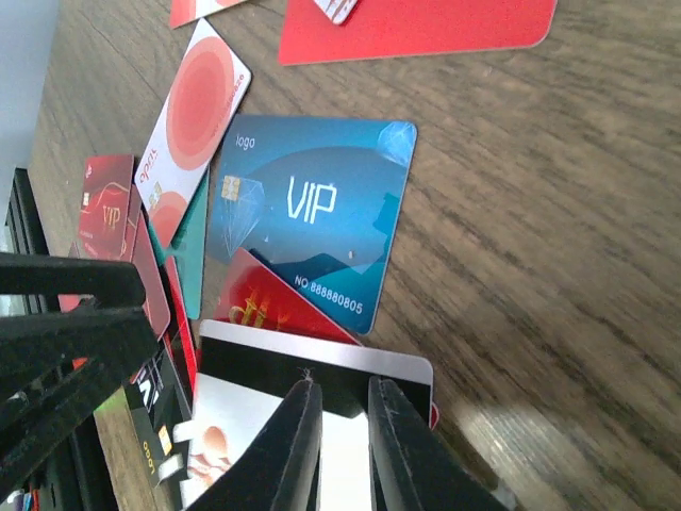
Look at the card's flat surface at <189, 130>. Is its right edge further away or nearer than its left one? Nearer.
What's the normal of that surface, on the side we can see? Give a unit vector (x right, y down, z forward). (-0.67, -0.05, -0.74)
